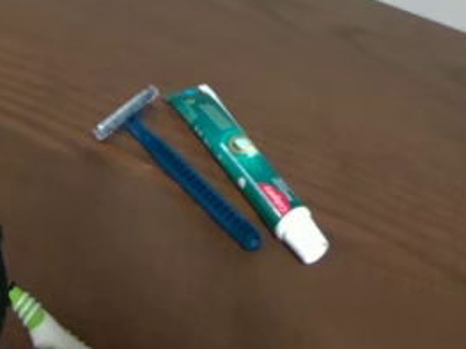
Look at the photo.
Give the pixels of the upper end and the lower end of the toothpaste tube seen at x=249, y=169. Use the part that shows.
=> x=183, y=84 and x=319, y=258
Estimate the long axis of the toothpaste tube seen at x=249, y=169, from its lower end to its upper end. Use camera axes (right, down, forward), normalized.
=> x=-0.52, y=-0.67, z=0.53
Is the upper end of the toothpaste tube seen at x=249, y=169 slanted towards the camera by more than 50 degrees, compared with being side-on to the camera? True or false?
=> False.
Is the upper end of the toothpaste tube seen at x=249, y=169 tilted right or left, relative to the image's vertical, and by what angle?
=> Left by 38 degrees.
